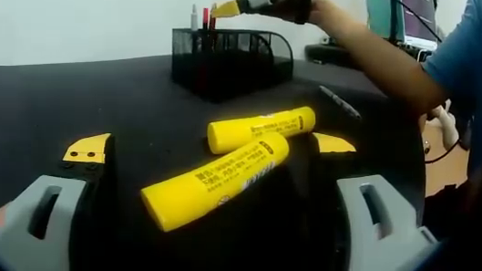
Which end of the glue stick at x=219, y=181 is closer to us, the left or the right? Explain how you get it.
Ends: right x=285, y=138; left x=149, y=213
Axis, left to right (right, down, forward): x=0.69, y=-0.36, z=0.63
Result: Left
